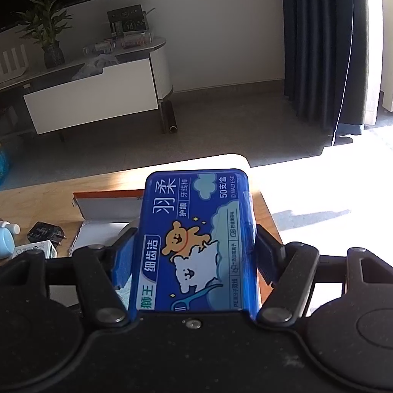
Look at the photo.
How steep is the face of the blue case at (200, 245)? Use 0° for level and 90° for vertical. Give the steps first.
Normal (right, down, forward): [-0.06, -0.58, -0.81]
Up: [-0.12, -0.74, -0.66]
Result: 13°
